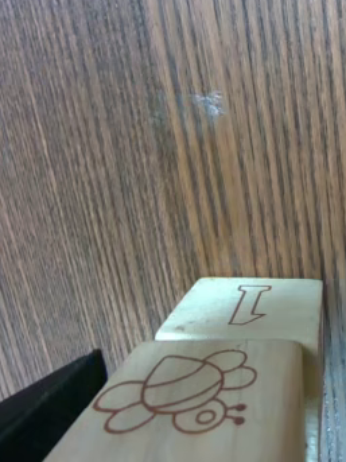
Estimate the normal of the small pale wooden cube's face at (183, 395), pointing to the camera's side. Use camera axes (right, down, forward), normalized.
[-0.13, -0.95, -0.29]
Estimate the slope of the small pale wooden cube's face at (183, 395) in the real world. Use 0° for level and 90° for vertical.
88 degrees
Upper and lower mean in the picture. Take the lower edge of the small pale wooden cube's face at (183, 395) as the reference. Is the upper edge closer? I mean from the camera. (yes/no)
No
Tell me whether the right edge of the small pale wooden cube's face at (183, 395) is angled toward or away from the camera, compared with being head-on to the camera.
Toward the camera
